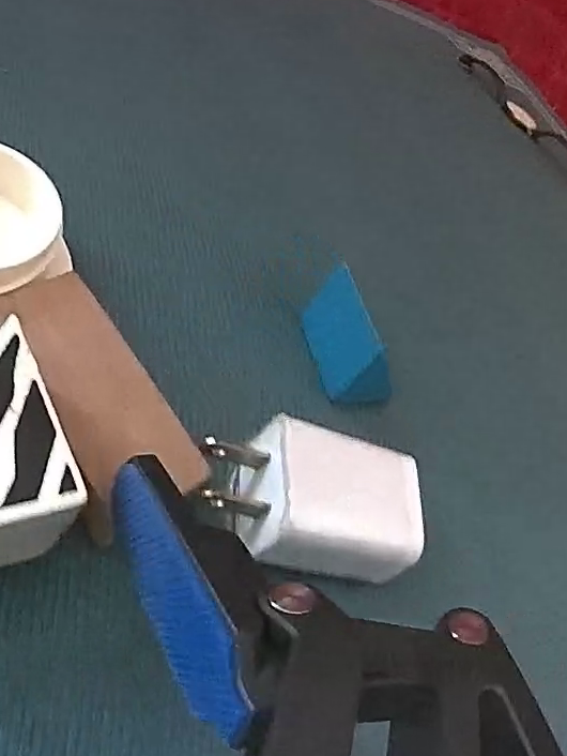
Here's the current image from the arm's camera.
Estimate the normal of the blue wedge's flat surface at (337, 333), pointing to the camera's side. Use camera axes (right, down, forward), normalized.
x=-0.80, y=-0.02, z=-0.60
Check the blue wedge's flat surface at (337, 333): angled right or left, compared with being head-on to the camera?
Left.
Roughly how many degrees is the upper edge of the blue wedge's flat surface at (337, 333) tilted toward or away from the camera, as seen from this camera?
Away by 4°.
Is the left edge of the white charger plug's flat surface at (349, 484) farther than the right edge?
No.
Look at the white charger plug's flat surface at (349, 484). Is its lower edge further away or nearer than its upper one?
Nearer.
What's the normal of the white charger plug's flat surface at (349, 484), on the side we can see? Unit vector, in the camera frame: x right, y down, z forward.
x=0.53, y=-0.48, z=-0.70
